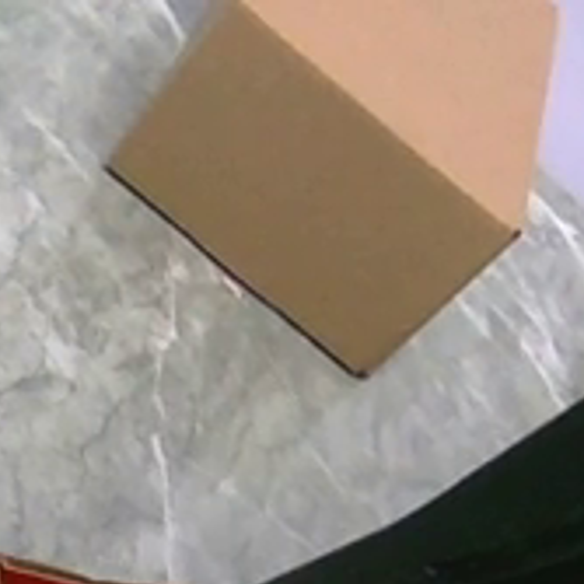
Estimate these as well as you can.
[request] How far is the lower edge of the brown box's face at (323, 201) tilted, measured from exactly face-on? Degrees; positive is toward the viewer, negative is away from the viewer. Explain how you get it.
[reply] Normal (right, down, forward): (-0.14, 0.43, -0.89)
Result: -23
